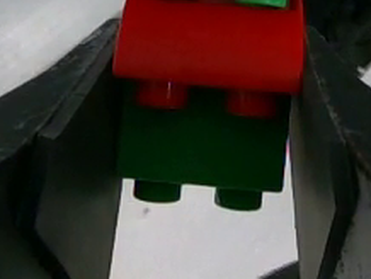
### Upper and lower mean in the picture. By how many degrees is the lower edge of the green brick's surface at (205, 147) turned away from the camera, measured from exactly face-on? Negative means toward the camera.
12

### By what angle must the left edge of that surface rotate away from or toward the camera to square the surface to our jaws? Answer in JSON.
{"turn": "none", "degrees": 0}

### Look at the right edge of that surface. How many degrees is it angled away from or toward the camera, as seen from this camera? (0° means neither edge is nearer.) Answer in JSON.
{"direction": "toward", "degrees": 2}

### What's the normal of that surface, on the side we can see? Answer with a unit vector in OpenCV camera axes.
(-0.07, 0.20, -0.98)

